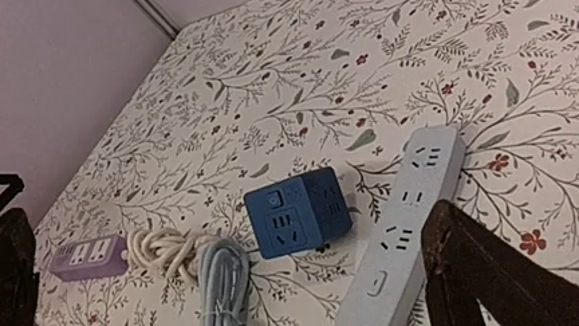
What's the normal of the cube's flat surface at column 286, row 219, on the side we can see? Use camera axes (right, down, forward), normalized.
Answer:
[-0.48, 0.09, -0.87]
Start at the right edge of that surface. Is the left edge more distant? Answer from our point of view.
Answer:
Yes
